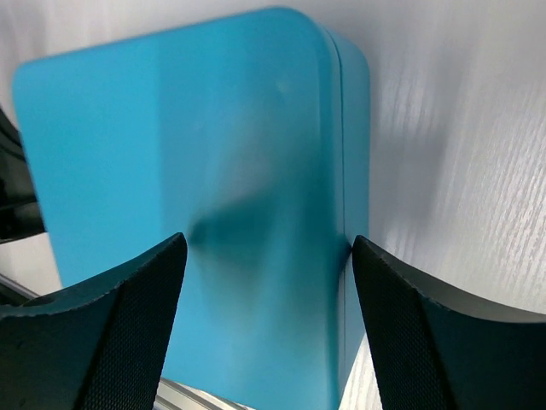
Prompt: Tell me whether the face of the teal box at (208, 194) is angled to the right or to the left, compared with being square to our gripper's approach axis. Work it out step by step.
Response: Normal (right, down, forward): [-0.42, 0.26, -0.87]
Fingers: [0.01, -0.77, 0.64]
Result: Left

